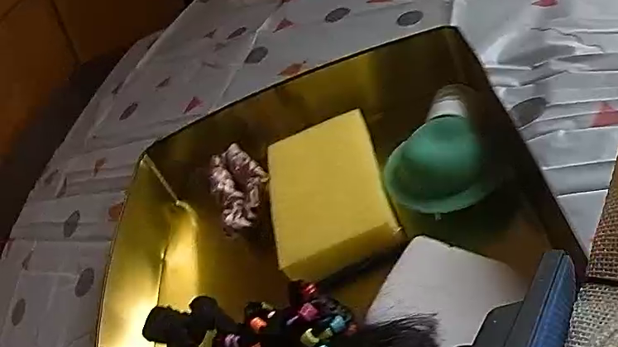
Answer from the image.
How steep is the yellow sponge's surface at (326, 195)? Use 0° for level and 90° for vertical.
3 degrees
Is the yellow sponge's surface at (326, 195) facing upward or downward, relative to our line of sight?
upward
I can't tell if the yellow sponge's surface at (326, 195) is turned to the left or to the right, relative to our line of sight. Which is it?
to the left
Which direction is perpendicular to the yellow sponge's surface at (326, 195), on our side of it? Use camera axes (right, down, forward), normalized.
(-0.40, -0.65, -0.65)
